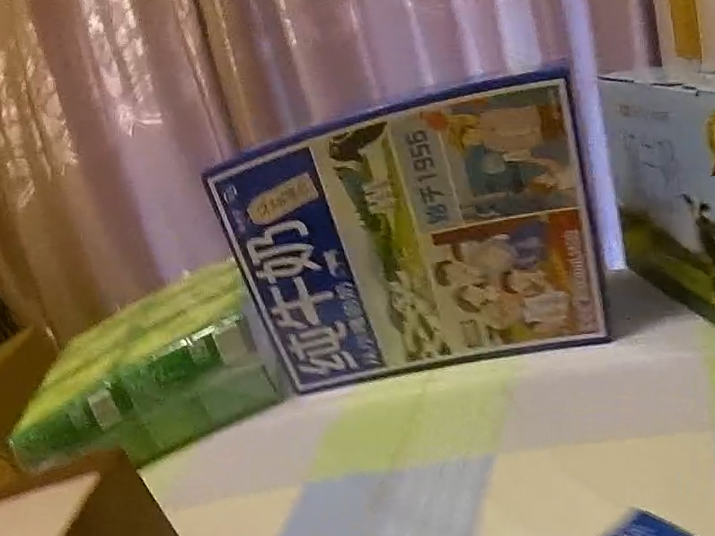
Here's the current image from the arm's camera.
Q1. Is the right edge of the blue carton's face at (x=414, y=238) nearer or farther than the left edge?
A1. Nearer

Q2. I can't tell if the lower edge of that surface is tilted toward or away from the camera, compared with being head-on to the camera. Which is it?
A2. Away

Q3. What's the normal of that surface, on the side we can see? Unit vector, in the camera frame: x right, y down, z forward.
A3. (-0.26, 0.39, -0.88)

